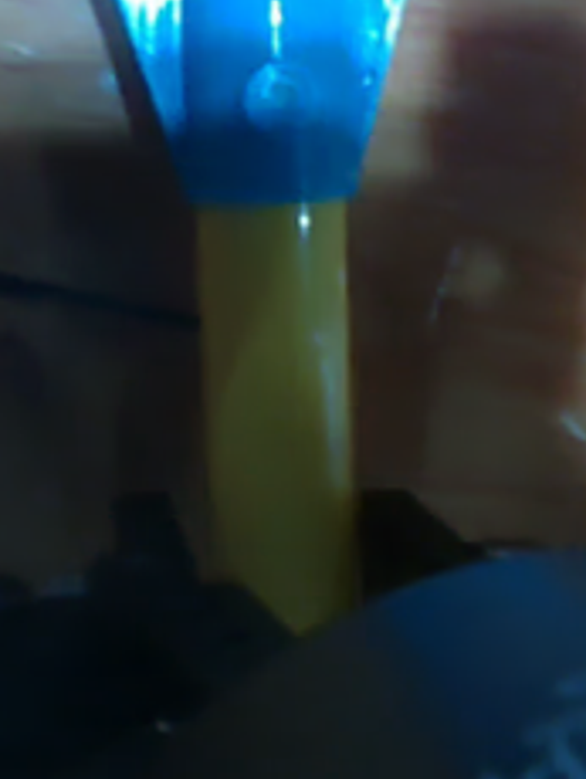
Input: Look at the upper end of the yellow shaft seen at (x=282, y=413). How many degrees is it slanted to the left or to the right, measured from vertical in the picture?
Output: to the left by 6 degrees
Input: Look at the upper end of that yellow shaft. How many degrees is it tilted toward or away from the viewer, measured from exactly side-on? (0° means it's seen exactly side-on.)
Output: toward the viewer by 7 degrees
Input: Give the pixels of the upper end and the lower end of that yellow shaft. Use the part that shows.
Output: (x=261, y=208) and (x=305, y=628)
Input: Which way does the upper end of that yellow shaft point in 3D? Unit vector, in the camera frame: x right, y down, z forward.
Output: [-0.09, -0.99, -0.10]
